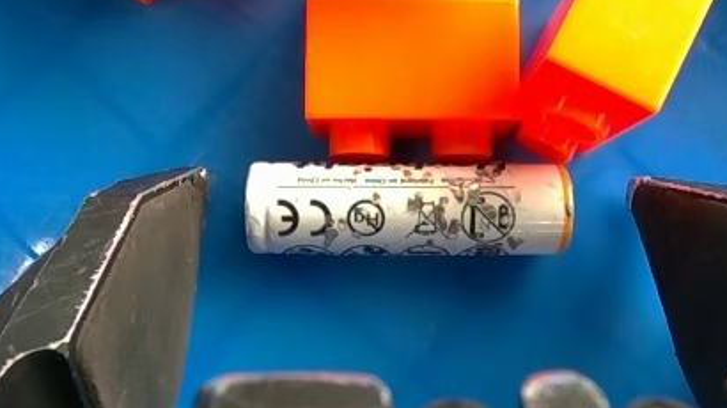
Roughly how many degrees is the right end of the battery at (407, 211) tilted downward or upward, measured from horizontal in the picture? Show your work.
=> Ends: right (573, 209); left (245, 212)
Result: 1° up
